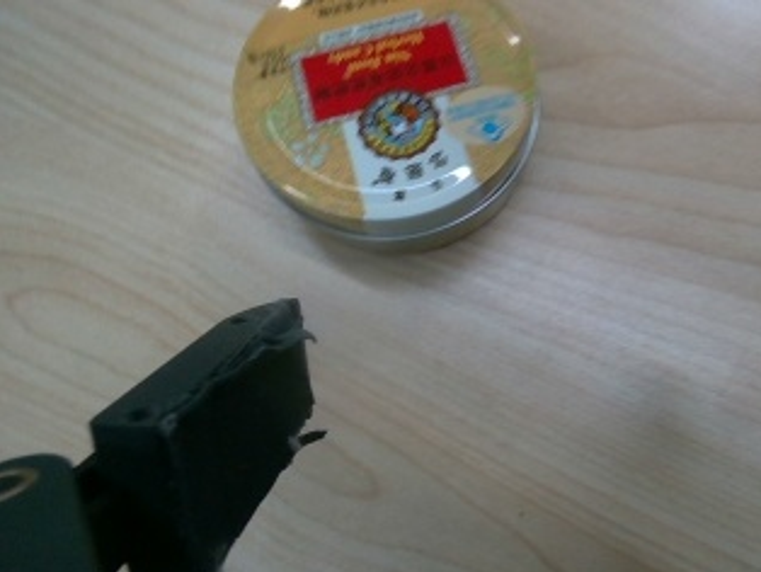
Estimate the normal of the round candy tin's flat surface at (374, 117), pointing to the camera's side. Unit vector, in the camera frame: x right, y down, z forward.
[-0.21, -0.26, -0.94]

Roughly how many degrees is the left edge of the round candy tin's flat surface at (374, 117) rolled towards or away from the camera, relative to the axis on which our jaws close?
0 degrees

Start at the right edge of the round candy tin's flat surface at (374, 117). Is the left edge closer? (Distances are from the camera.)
no

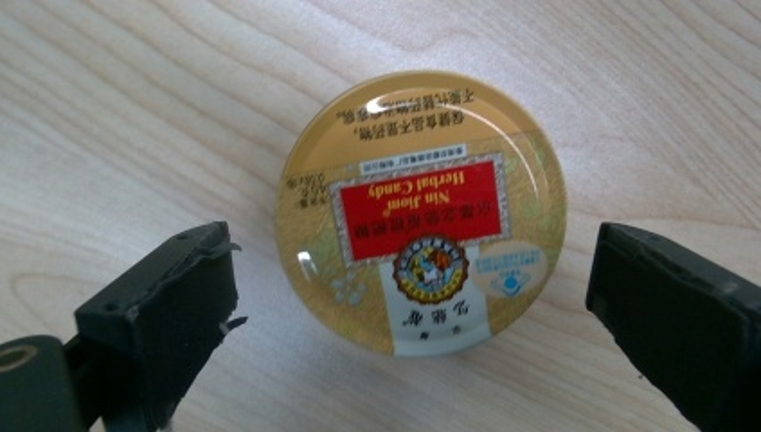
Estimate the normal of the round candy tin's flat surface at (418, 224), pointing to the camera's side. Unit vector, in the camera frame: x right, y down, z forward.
[0.05, 0.21, -0.98]

